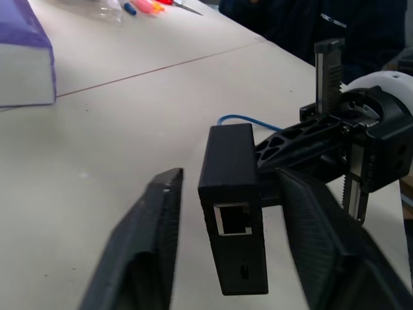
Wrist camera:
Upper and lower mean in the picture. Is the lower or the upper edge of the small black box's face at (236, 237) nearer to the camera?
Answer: The upper edge.
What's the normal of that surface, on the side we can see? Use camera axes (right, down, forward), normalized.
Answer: [-0.03, 0.45, -0.89]
